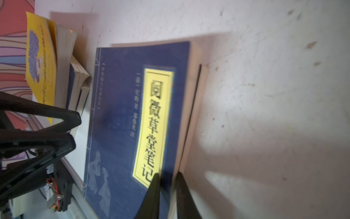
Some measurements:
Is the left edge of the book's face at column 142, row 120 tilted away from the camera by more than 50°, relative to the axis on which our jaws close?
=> no
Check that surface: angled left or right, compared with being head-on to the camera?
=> left
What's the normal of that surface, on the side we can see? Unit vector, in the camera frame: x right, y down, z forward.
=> [-0.48, 0.05, -0.87]
